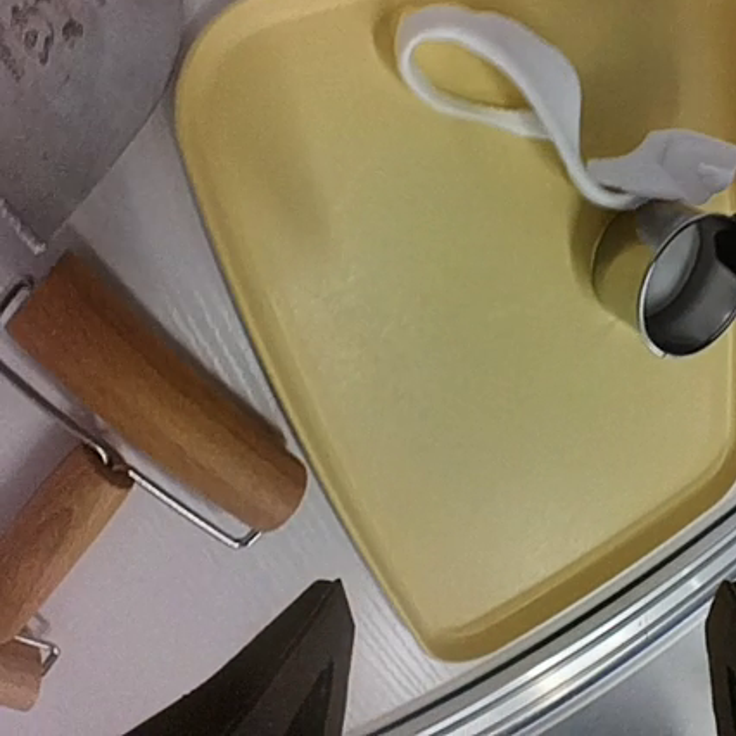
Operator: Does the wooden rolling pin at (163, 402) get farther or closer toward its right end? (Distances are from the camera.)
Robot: farther
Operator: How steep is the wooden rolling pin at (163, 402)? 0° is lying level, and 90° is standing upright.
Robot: 0°
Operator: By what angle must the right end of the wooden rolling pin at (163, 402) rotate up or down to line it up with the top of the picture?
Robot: turn it up by 40°
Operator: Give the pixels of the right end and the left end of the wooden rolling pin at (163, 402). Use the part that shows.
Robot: (298, 504) and (37, 286)
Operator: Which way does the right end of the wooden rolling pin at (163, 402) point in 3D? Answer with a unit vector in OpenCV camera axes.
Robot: (0.63, 0.60, 0.48)
